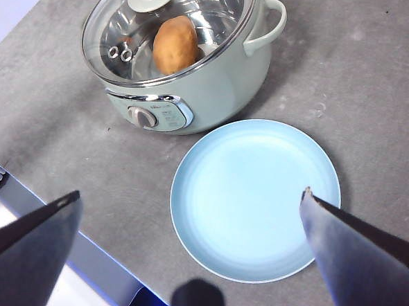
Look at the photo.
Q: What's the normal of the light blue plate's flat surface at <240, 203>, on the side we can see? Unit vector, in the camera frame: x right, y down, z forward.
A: [-0.28, -0.42, -0.86]
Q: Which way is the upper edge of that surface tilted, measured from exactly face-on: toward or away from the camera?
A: Away.
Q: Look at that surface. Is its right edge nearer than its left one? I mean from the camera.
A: Yes.
